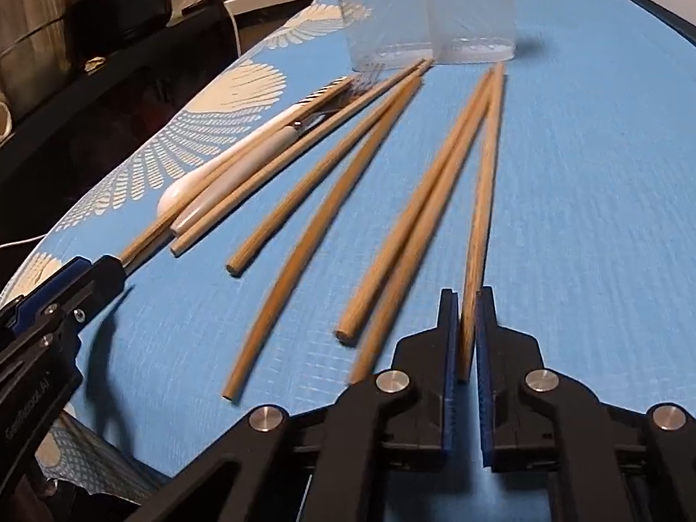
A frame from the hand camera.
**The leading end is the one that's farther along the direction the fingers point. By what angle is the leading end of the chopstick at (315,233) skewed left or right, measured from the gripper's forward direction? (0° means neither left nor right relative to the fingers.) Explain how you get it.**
Ends: upper (419,75); lower (226,398)
Axis, lower to upper (right, down, forward): x=0.36, y=-0.72, z=0.60
Fingers: x=0.26, y=-0.39, z=0.88
Result: 10° right

